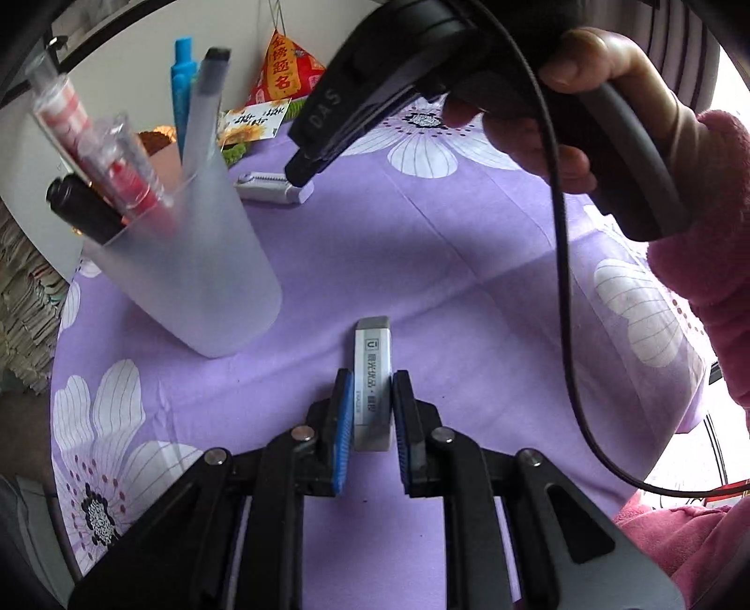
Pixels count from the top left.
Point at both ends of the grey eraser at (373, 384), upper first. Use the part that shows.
(372, 317) and (373, 452)
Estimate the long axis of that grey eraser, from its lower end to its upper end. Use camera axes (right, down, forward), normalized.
[-0.01, -0.86, 0.51]
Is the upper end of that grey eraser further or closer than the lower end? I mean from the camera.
further
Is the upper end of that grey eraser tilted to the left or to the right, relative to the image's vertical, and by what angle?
to the left by 1°
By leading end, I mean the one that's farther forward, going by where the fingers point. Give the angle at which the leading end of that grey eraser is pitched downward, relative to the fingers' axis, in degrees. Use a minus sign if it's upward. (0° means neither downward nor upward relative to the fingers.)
-44
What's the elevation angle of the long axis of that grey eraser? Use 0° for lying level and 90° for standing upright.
1°
